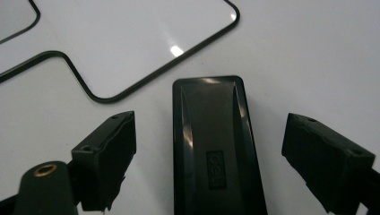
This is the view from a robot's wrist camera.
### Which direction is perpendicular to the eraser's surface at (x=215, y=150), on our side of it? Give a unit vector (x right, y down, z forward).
x=-0.03, y=-0.40, z=-0.92

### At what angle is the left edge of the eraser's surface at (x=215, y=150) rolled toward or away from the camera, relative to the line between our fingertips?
Away from the camera by 3°

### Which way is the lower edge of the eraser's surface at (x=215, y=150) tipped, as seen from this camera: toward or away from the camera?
Toward the camera

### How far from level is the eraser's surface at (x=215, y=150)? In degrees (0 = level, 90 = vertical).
2°

